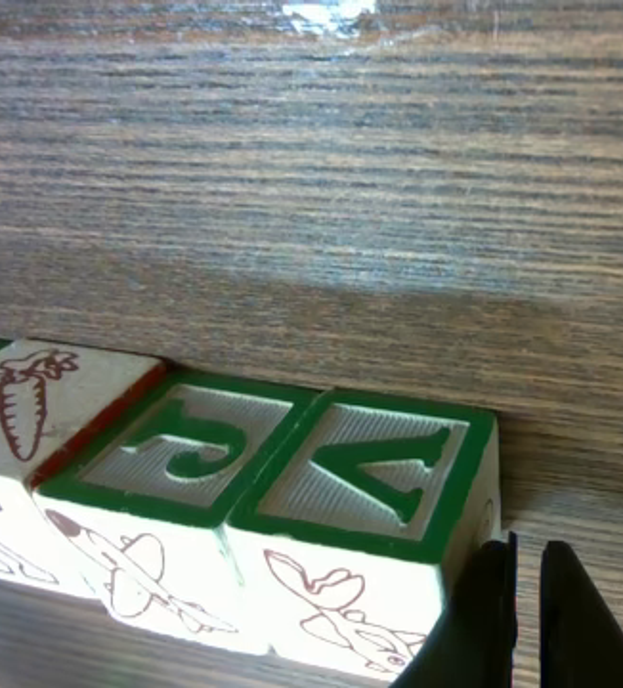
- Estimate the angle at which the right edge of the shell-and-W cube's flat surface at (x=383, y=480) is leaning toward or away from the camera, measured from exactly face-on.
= toward by 11°
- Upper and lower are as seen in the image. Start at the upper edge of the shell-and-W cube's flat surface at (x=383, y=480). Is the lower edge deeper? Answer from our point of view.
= no
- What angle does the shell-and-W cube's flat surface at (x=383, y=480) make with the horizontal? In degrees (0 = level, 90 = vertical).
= 86°
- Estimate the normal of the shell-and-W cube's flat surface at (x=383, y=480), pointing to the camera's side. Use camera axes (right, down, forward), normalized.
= (-0.20, -0.79, -0.58)
